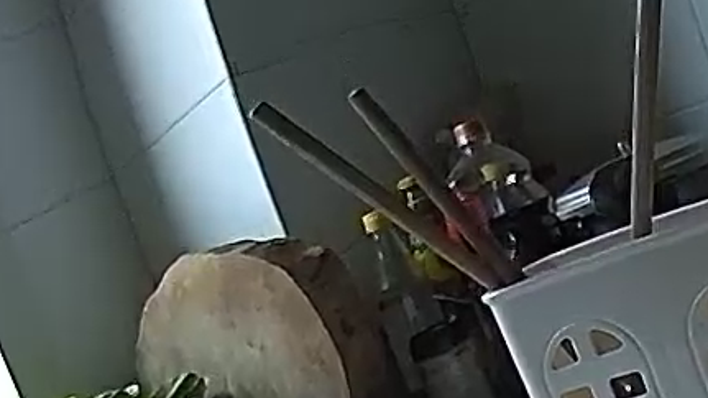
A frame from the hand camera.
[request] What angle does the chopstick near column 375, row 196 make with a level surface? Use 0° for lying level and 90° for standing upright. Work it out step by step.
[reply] Ends: right column 501, row 288; left column 250, row 107
Axis, left to right (right, down, forward): (0.80, 0.59, 0.15)
Up: (-0.41, -0.91, 0.07)
Result: 58 deg
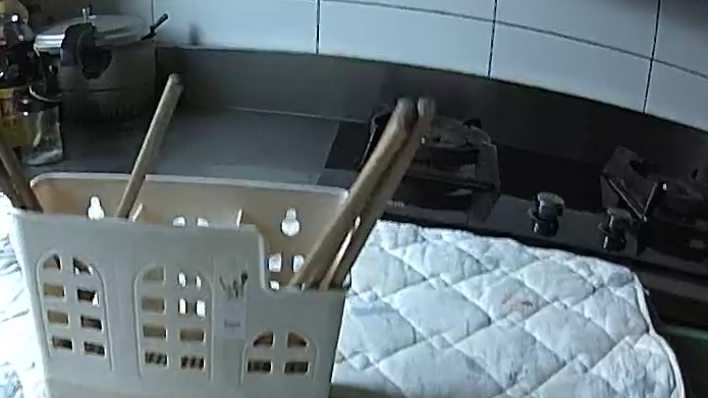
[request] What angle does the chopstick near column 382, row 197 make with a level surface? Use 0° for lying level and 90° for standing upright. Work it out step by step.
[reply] Ends: upper column 437, row 102; lower column 325, row 291
Axis, lower to upper (right, down, forward): (0.32, -0.59, -0.74)
Up: (0.10, -0.93, -0.36)
Result: 58 deg
